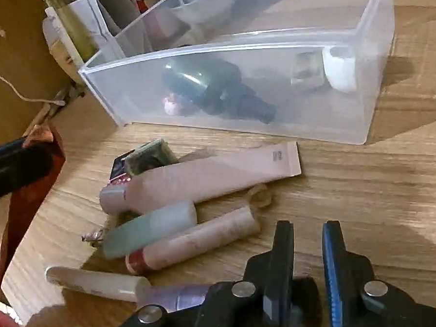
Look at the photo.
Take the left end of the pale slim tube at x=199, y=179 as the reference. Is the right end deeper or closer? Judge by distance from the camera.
closer
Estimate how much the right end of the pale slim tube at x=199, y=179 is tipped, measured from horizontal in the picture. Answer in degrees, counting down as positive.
-13
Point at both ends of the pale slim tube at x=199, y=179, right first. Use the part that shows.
x=299, y=156 and x=100, y=203
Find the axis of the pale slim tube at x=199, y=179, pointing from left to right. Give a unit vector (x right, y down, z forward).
x=0.93, y=-0.23, z=-0.30
